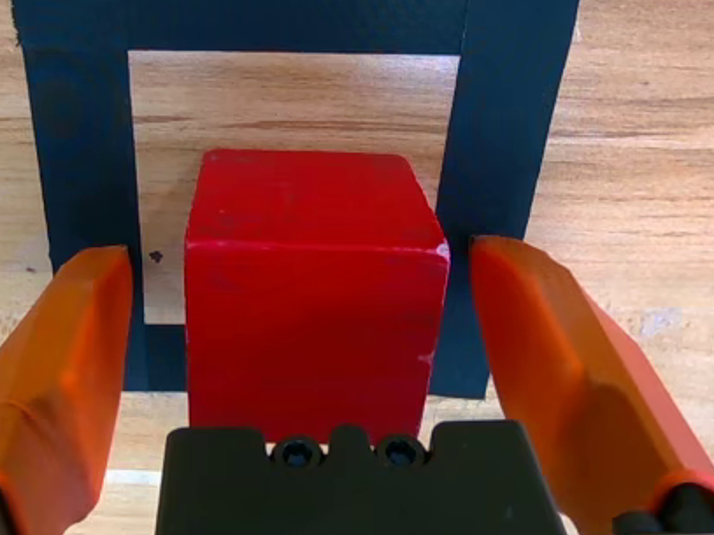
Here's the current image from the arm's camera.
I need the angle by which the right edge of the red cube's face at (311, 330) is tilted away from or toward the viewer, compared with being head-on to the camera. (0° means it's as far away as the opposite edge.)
3 deg away.

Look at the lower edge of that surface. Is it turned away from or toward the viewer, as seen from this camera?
Away.

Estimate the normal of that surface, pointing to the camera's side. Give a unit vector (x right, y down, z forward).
x=0.10, y=0.52, z=-0.85

